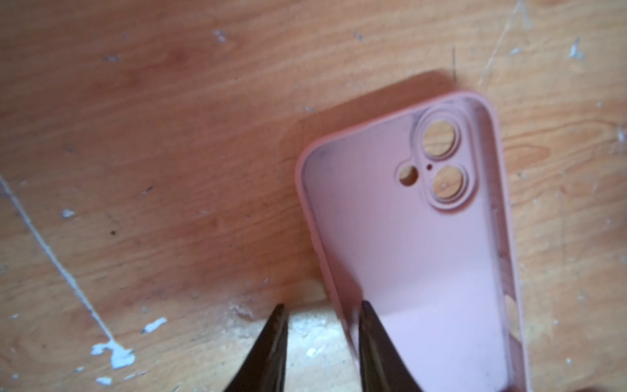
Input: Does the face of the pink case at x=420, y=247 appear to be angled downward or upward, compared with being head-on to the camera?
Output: Down.
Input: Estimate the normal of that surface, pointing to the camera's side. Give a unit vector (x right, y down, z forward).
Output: x=0.04, y=0.22, z=-0.97
